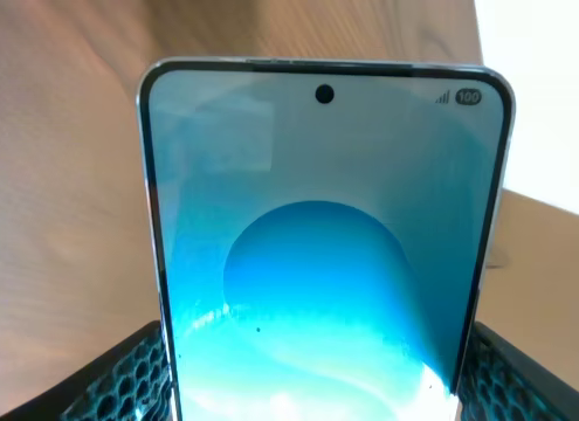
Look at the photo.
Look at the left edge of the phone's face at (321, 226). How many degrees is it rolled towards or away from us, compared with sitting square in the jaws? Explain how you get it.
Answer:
Normal (right, down, forward): [-0.08, 0.30, -0.95]
Line between the fingertips: [1.00, 0.01, -0.05]
Result: Away from us by 1°.
